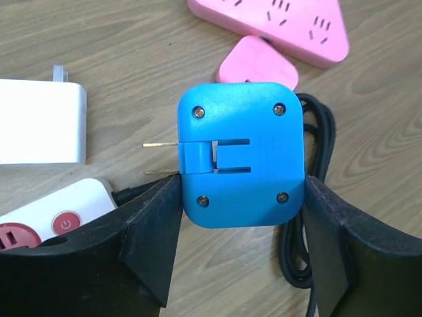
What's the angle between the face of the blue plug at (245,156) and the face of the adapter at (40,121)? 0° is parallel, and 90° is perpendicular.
20°.

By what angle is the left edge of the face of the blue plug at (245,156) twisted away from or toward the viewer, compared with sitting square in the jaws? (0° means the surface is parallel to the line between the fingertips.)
3° toward.

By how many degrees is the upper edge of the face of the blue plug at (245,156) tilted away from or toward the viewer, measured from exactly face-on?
7° toward.

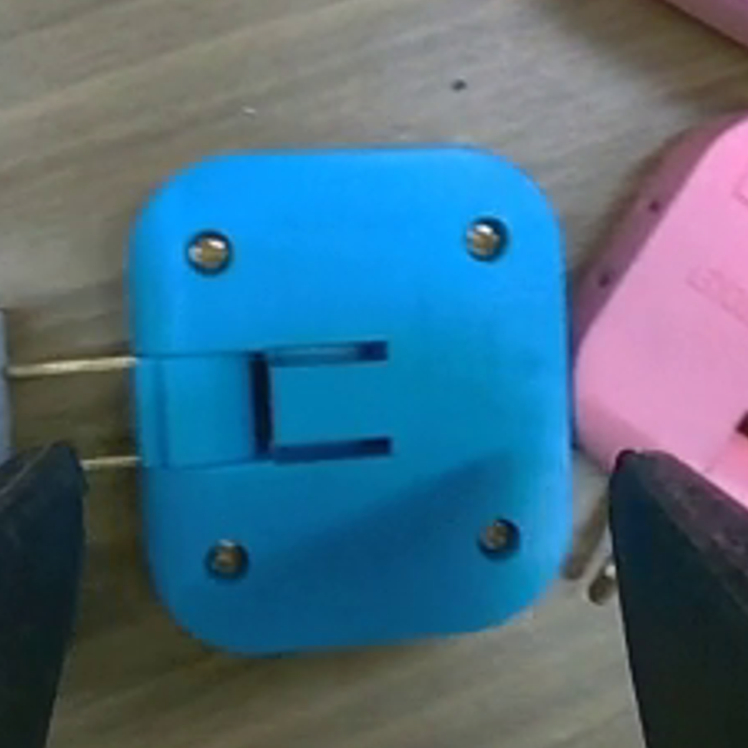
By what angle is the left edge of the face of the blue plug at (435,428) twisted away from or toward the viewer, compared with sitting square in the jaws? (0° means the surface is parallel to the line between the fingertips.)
9° toward.

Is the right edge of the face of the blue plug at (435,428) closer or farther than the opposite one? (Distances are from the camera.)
Farther.

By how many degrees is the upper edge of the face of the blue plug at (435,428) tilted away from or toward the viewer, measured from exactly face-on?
9° toward.

